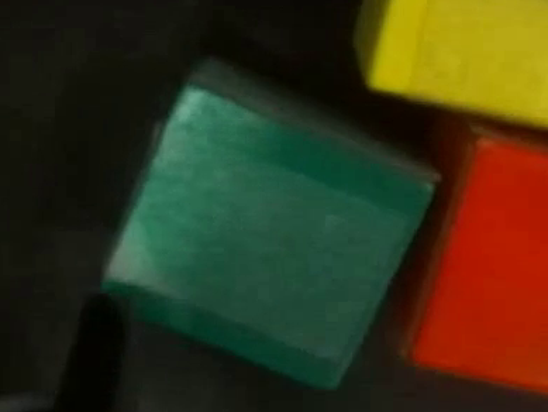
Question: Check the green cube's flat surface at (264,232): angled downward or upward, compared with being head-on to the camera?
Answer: Down.

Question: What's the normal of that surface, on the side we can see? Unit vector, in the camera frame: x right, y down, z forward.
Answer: (0.00, 0.29, -0.96)

